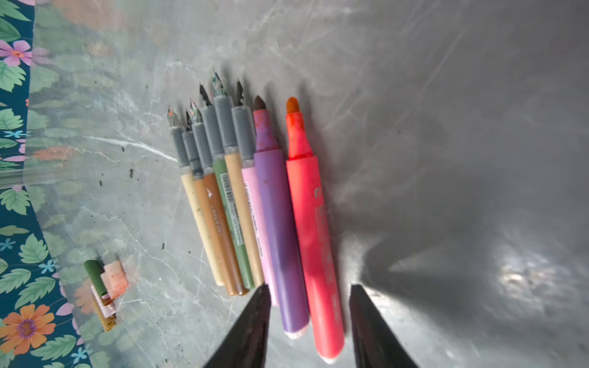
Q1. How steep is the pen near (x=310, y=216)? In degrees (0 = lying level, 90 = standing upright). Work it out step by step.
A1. Ends: lower (x=334, y=363); upper (x=291, y=97)
Axis, upper to lower (right, down, forward): [0.17, 0.98, 0.10]
Up: [-0.55, 0.21, -0.81]
Result: 2 deg.

